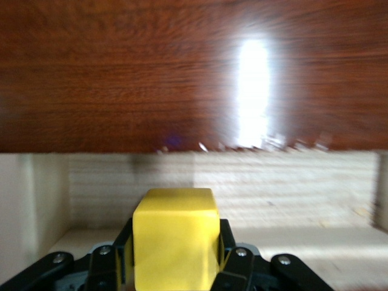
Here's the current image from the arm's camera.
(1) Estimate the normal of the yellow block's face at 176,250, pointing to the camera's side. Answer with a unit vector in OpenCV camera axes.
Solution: (-0.02, 0.06, -1.00)
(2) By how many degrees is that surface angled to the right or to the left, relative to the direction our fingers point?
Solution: 1 deg left
